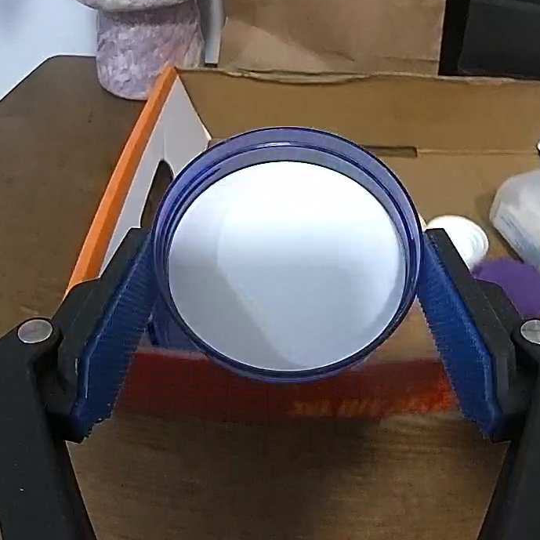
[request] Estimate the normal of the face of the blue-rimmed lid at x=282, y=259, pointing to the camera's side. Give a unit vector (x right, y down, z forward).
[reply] (-0.10, -0.20, -0.97)
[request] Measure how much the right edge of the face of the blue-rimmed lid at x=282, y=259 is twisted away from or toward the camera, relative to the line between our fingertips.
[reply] toward by 5 degrees
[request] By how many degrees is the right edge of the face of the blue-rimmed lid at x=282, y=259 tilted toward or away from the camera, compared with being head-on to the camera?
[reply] toward by 5 degrees
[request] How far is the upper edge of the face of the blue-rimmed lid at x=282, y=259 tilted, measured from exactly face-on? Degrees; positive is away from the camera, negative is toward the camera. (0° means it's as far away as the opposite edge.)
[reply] 13
